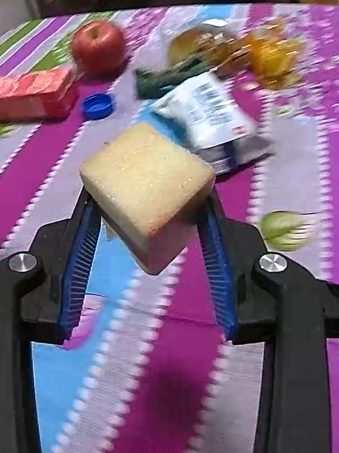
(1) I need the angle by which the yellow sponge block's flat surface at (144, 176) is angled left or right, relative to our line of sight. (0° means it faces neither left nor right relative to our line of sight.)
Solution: Left by 5°.
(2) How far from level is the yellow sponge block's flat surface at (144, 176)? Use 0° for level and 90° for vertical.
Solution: 17°.
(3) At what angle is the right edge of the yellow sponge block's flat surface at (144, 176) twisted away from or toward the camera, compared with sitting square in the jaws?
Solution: Toward the camera by 4°.
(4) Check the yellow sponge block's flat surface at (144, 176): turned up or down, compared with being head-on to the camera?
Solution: Up.
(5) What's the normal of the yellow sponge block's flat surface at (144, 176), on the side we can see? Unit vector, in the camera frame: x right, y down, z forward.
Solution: (-0.02, -0.37, -0.93)
